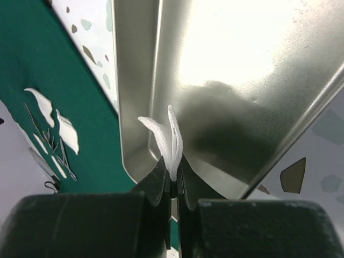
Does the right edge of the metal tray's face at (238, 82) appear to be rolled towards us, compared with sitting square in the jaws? Yes.
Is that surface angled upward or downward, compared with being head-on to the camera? Down.
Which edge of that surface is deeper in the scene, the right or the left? Left.
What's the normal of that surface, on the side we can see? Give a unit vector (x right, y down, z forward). x=-0.64, y=0.48, z=-0.60
